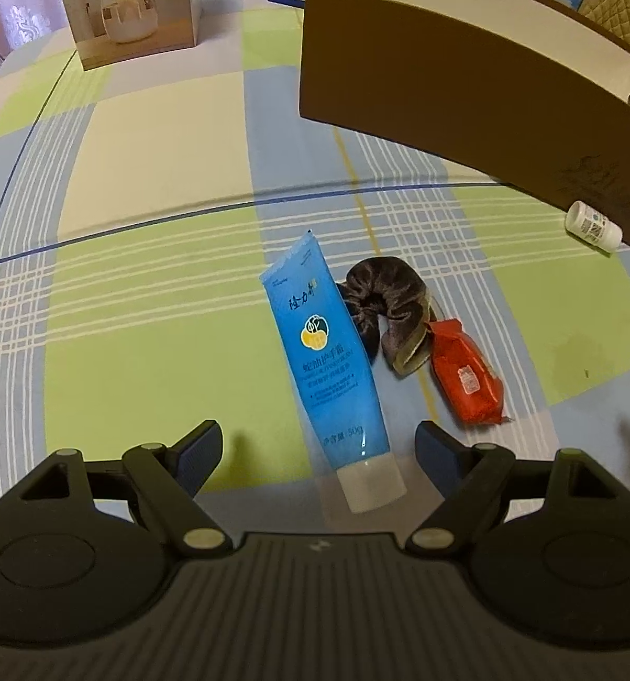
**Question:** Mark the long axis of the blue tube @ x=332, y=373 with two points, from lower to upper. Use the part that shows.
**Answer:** x=382, y=505 and x=282, y=241

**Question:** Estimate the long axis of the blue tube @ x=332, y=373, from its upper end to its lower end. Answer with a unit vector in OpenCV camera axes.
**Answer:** [0.32, 0.86, -0.41]

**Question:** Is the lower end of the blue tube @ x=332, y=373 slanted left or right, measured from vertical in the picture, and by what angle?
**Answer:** Right by 21°

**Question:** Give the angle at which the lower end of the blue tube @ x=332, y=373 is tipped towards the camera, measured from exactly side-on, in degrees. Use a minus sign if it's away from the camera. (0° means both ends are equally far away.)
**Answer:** 21

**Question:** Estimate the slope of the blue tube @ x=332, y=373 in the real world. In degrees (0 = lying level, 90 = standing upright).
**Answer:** 6°

